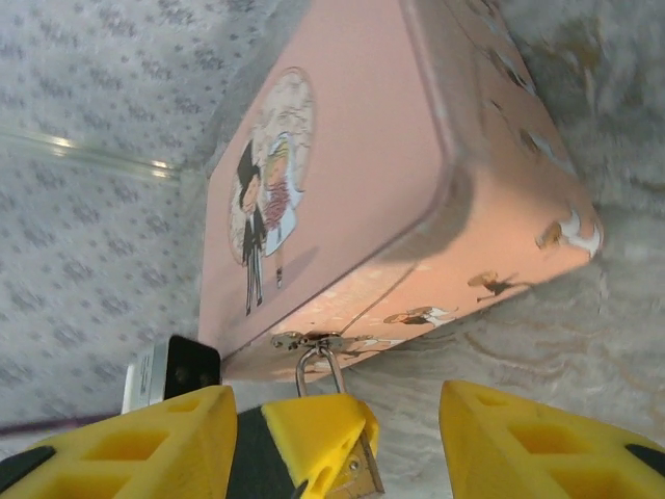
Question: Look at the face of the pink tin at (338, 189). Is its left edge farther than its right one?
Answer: Yes

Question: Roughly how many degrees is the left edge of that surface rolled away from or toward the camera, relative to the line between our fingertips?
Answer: 57° away

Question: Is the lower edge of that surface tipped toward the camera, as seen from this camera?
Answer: Yes

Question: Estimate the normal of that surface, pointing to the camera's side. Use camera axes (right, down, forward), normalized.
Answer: (-0.84, -0.18, -0.51)

